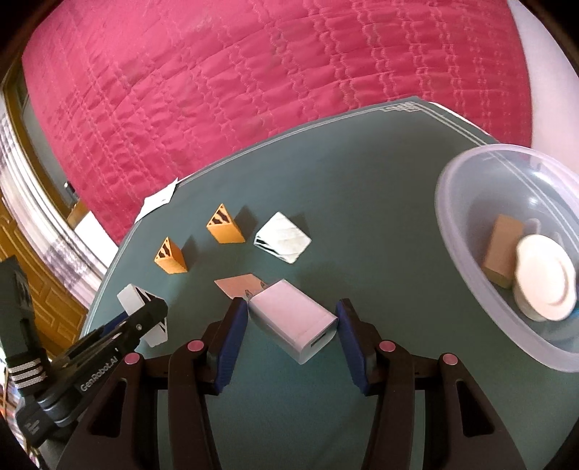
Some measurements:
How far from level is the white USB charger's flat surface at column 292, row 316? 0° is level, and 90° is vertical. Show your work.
Normal (right, down, forward): [-0.13, -0.80, -0.58]
Up: [-0.37, -0.67, -0.64]
Result: 16°

